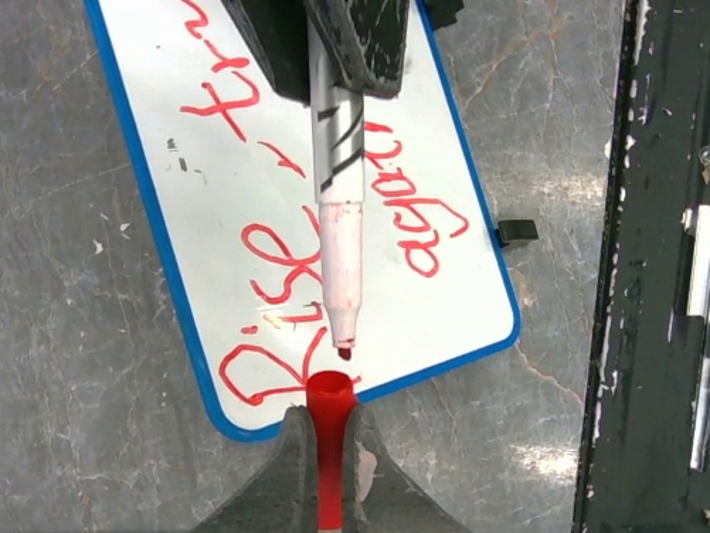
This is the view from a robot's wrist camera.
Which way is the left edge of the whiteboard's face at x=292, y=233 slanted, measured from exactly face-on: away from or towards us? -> towards
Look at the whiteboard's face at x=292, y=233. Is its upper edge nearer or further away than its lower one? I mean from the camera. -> further away
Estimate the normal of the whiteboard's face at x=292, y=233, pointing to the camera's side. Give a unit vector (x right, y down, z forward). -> x=0.55, y=-0.27, z=-0.79
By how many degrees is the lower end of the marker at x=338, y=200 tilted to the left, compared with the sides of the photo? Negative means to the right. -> -2
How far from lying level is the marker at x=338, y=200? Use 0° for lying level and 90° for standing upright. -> 14°
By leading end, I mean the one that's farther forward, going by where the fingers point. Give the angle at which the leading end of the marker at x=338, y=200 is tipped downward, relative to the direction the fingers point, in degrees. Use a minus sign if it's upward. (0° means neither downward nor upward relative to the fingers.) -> -55
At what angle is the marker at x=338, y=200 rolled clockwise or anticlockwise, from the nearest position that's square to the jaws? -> 2° anticlockwise
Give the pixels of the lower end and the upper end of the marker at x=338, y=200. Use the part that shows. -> x=344, y=359 and x=331, y=23
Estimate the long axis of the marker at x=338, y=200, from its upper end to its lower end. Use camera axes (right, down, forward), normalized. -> x=0.03, y=0.99, z=0.15
